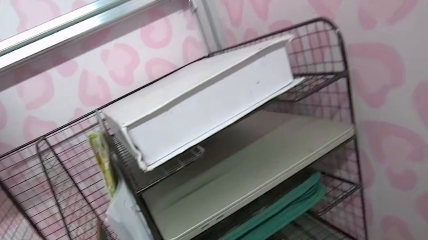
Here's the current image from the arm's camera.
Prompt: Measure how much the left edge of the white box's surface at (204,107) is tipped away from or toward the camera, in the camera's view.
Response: 23° toward

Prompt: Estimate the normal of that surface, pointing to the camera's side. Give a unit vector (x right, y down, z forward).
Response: [0.43, 0.04, -0.90]

